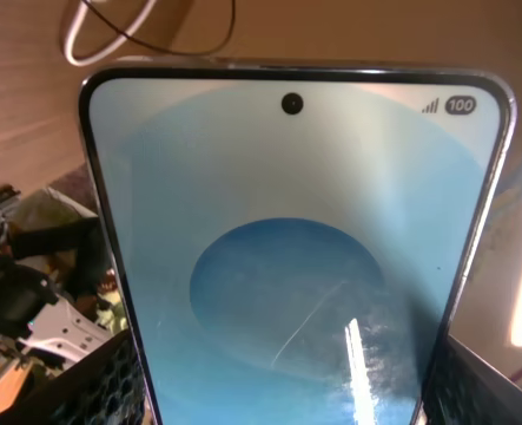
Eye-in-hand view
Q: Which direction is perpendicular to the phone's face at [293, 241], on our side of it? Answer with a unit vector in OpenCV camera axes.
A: x=-0.08, y=0.42, z=-0.90
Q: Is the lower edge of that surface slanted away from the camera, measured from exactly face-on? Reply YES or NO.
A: YES
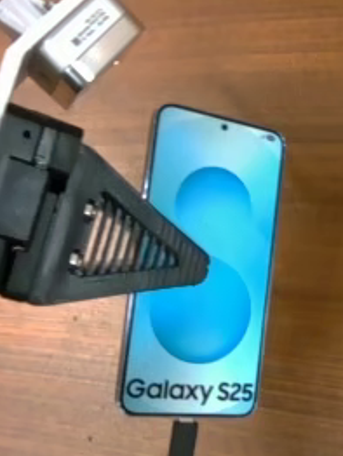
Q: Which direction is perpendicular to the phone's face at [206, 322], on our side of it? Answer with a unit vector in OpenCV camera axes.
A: x=0.11, y=-0.04, z=-0.99
